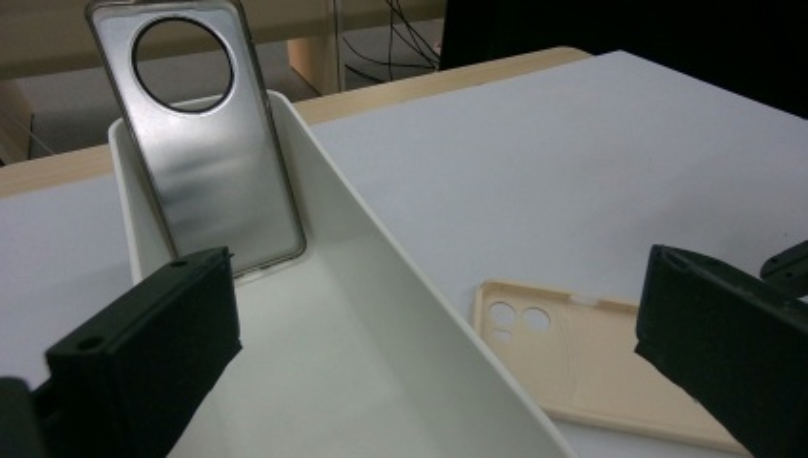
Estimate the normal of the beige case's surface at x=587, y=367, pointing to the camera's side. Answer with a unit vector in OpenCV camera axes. (0.05, -0.74, -0.67)
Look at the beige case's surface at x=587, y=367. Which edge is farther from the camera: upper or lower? upper
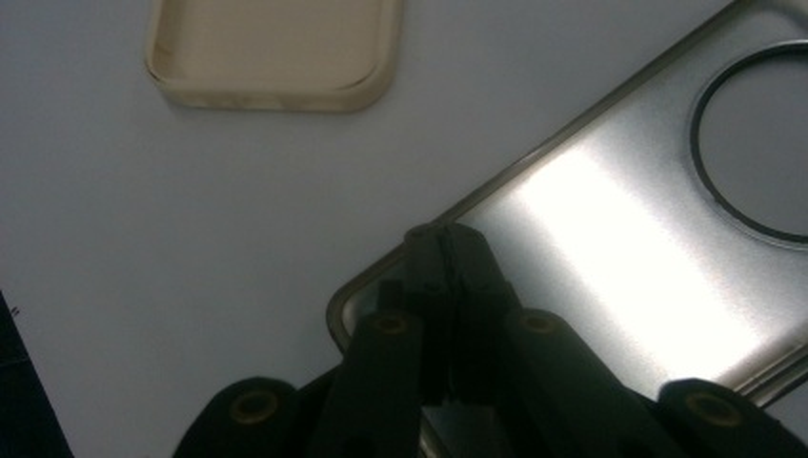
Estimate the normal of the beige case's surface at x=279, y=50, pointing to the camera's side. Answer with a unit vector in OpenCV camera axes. (-0.13, -0.16, -0.98)
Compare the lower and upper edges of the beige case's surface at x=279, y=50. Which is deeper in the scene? upper
